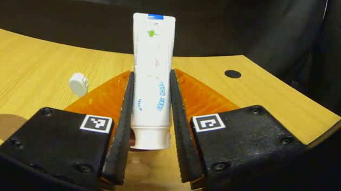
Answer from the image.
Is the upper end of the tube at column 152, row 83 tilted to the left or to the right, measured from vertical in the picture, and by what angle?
2° to the right.
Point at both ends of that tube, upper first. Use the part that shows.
column 154, row 13 and column 149, row 149
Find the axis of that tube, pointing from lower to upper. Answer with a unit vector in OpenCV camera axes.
[-0.01, -1.00, 0.04]
